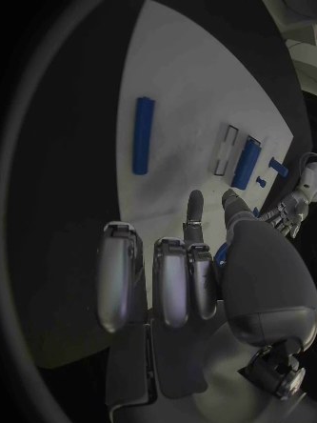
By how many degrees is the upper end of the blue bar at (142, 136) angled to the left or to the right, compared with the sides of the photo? To the right by 4 degrees
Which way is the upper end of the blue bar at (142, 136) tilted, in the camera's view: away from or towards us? Towards us
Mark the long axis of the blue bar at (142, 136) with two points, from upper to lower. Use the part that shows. (146, 97) and (140, 174)
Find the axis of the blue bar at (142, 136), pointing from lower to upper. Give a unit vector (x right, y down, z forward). [0.03, -0.82, -0.57]
